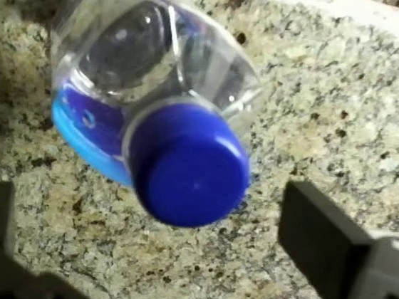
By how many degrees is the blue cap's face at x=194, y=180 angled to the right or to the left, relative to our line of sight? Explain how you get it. Normal (right, down, forward): (0.26, 0.44, -0.86)
Result: 16° right
